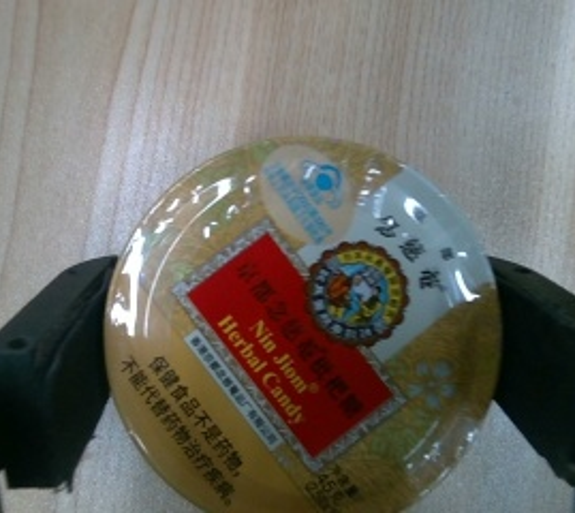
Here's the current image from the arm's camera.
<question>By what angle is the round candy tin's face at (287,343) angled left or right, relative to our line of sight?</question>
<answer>7 degrees right.</answer>
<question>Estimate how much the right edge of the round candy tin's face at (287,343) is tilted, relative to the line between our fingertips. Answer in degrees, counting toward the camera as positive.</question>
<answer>-1</answer>
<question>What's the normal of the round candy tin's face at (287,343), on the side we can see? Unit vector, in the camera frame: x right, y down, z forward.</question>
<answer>(0.11, -0.02, -0.99)</answer>
